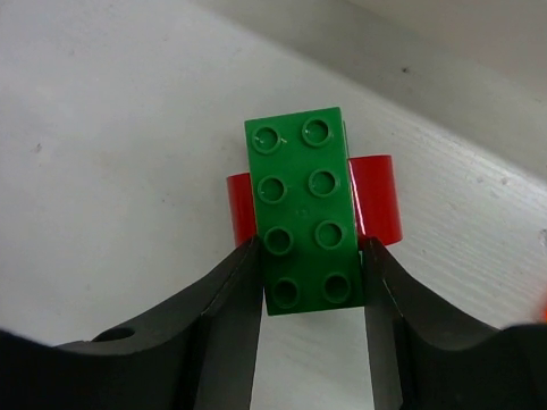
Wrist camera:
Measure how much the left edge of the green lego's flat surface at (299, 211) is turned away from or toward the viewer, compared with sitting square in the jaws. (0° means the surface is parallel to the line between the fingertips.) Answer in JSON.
{"direction": "away", "degrees": 2}

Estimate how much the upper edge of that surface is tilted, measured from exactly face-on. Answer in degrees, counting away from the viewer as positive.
-1

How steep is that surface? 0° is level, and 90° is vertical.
4°

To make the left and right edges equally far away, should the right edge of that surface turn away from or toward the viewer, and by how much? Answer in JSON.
{"turn": "away", "degrees": 6}

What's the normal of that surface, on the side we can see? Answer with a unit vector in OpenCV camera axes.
x=-0.17, y=0.00, z=-0.99

